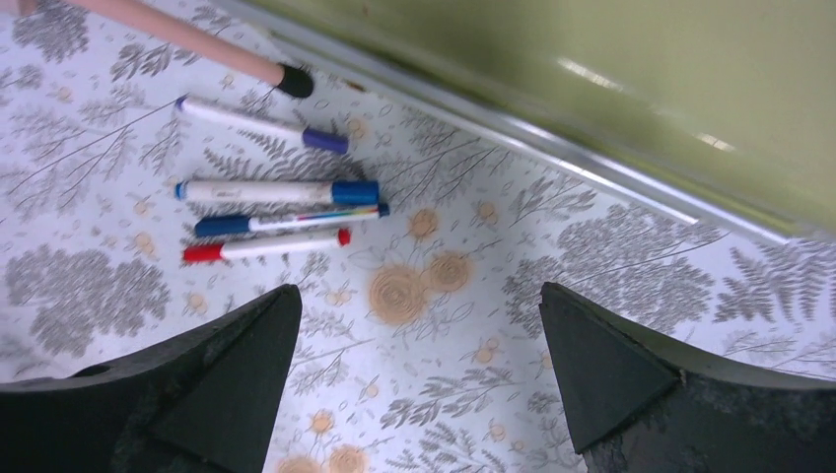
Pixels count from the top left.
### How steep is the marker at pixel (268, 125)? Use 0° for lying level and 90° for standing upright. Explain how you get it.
Ends: left (175, 102); right (348, 146)
Axis, right to left (right, down, forward): (-0.96, -0.26, 0.06)
Up: (-0.07, 0.12, -0.99)
Result: 1°

